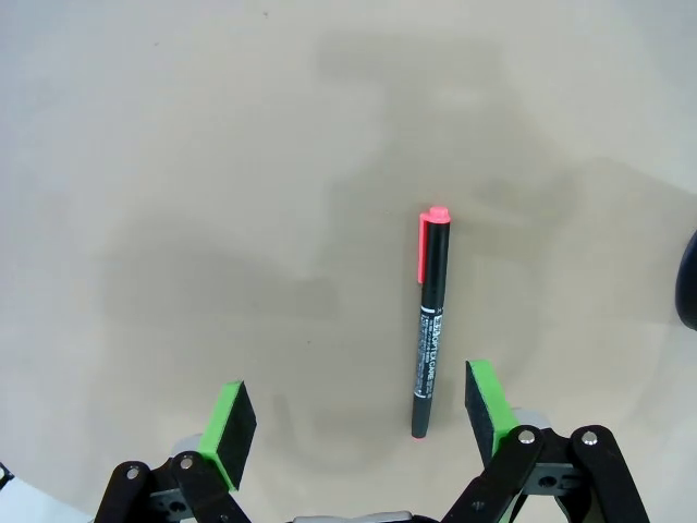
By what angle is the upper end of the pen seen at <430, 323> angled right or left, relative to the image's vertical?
Right by 4 deg.
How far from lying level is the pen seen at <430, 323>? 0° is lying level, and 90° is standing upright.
1 deg.
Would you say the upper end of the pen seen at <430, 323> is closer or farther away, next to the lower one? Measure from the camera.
Closer.
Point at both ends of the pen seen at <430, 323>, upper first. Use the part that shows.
<436, 207> and <419, 438>
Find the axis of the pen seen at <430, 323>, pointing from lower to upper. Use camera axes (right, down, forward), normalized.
(-0.03, -0.94, -0.35)
